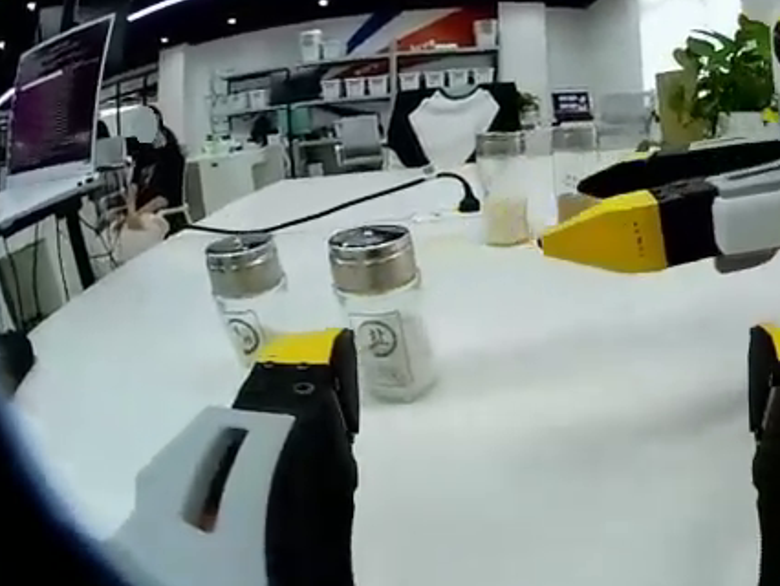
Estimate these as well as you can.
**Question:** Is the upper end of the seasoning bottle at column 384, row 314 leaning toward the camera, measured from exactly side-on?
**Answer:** Yes

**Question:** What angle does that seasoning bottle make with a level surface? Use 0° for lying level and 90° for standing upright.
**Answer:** 87 deg

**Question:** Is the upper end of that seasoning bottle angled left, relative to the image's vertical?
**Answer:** Yes

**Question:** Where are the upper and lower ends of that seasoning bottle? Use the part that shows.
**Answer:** column 367, row 225 and column 409, row 401

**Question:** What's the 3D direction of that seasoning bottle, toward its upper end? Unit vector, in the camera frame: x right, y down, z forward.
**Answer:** x=-0.17, y=-0.92, z=-0.37

